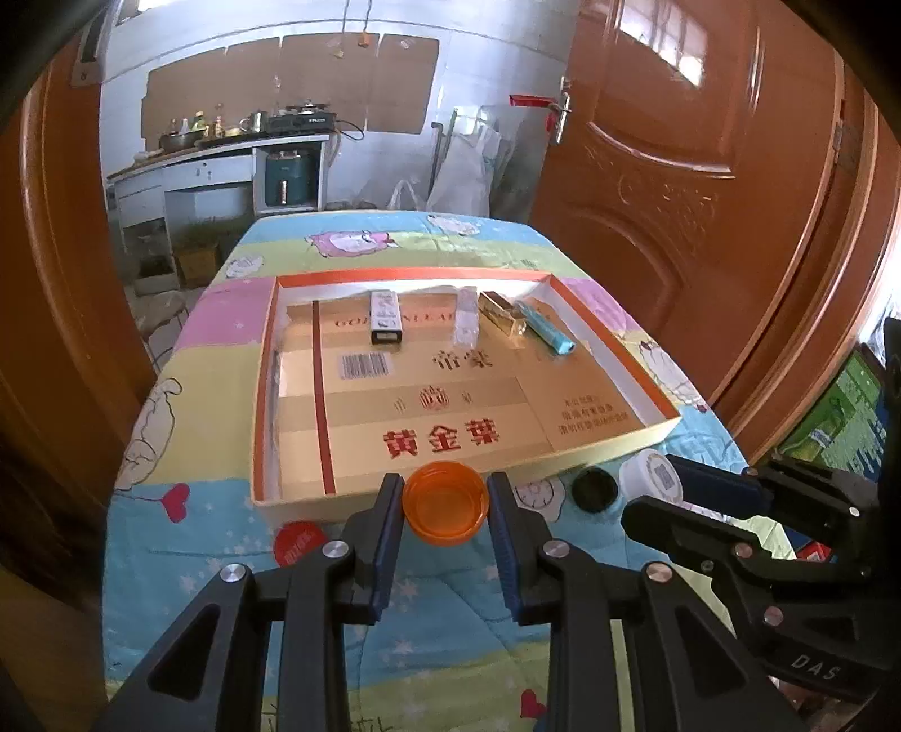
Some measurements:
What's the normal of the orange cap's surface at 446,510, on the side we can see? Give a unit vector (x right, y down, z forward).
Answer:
[0.07, -0.60, -0.80]
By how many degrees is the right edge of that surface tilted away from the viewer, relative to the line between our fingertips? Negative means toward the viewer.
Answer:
3
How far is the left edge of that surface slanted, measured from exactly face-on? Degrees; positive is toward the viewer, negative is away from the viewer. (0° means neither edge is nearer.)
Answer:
3
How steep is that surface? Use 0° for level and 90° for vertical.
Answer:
14 degrees
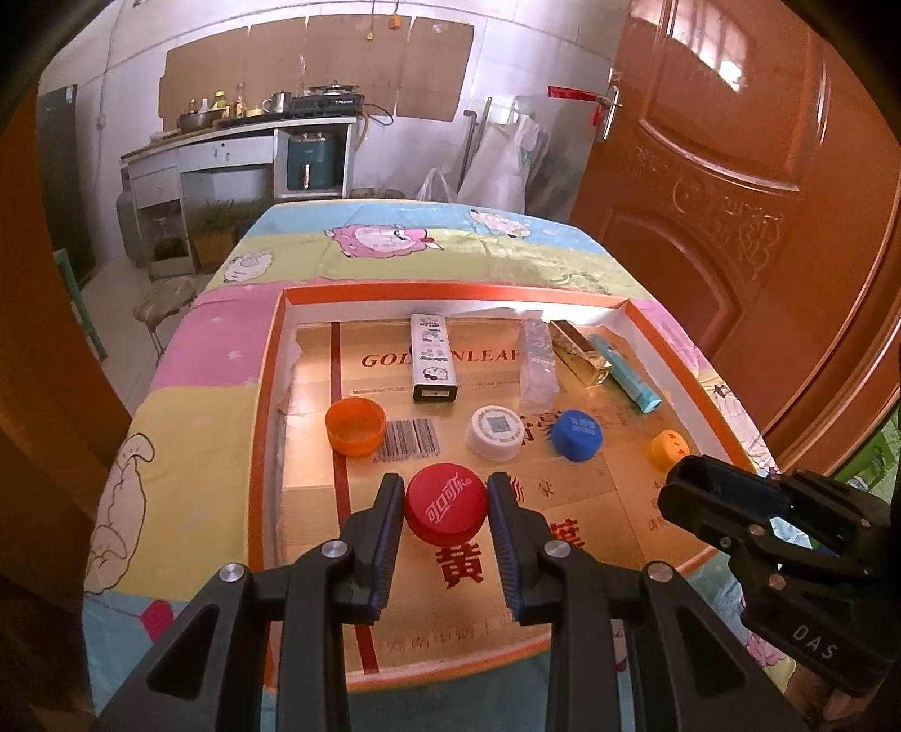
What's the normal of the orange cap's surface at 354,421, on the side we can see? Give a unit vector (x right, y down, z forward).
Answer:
[0.24, -0.62, -0.75]
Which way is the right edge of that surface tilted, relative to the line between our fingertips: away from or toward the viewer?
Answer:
away from the viewer
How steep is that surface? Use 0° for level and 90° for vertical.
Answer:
9 degrees
